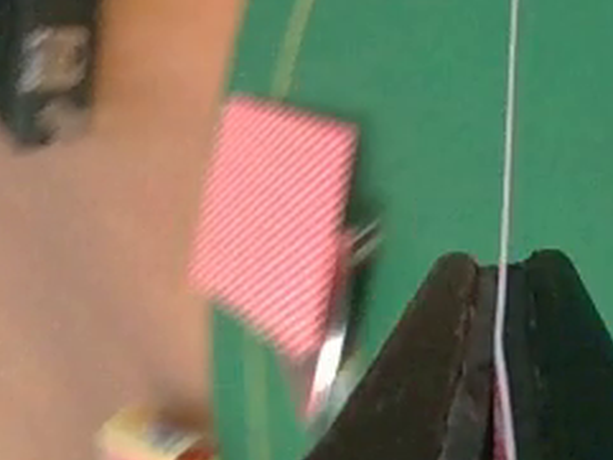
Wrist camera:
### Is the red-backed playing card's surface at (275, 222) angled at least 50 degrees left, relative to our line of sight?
yes

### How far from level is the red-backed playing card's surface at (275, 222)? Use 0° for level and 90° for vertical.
10 degrees

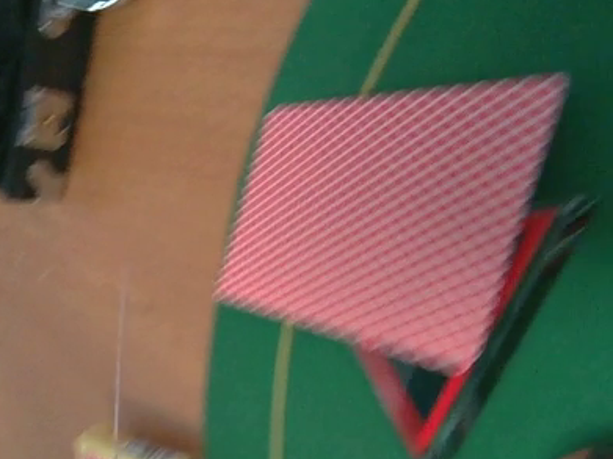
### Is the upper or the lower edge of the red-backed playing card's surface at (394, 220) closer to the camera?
lower

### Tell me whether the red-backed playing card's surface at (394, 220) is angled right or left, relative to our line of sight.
left

